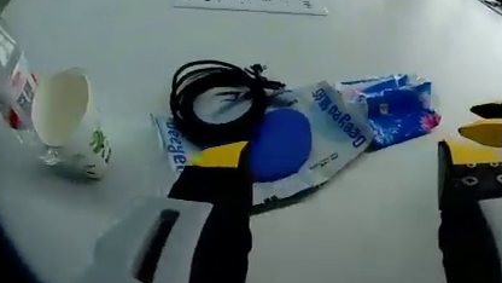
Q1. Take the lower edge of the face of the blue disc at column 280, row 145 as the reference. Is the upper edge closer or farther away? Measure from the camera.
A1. Farther away.

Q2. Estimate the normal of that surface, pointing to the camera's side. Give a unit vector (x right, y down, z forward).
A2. [0.07, -0.50, -0.86]

